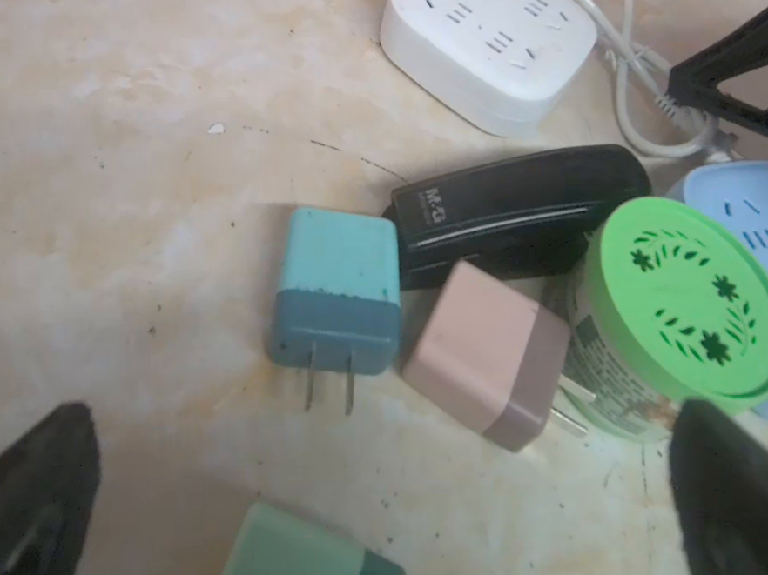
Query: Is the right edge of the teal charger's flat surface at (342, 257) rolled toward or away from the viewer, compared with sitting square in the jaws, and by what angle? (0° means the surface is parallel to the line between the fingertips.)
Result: 12° away from the viewer
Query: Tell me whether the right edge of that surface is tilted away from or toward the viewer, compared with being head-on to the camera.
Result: Away from the viewer
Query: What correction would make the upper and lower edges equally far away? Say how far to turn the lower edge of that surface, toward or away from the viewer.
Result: Turn it 30° away from the viewer
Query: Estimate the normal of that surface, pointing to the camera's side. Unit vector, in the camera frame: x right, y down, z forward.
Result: x=0.21, y=-0.46, z=-0.86
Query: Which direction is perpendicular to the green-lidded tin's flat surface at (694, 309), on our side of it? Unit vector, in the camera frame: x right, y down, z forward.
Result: x=0.25, y=-0.42, z=-0.87
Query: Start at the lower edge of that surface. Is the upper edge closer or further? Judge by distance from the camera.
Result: Further
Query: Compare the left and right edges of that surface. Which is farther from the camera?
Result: The right edge
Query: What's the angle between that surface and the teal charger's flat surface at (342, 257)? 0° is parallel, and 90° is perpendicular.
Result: 3°
